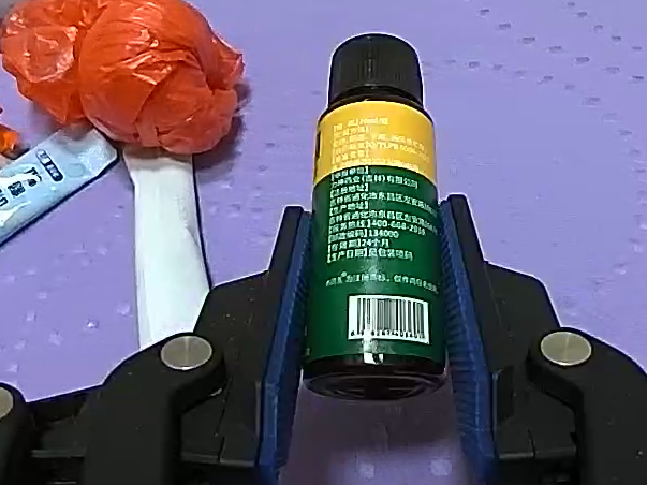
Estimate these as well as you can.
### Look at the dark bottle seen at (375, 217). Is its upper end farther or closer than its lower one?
Farther.

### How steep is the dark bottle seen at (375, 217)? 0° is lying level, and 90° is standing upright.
8 degrees.

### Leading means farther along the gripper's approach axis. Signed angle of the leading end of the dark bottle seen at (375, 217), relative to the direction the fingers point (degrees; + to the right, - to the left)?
2

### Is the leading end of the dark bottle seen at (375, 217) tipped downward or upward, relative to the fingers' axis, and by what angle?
Up by 35 degrees.

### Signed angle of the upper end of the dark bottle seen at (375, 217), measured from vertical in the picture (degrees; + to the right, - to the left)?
2

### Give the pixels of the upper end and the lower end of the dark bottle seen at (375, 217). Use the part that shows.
(380, 34) and (370, 398)

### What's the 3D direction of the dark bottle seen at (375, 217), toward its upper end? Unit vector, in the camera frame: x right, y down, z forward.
[0.07, -0.91, 0.41]

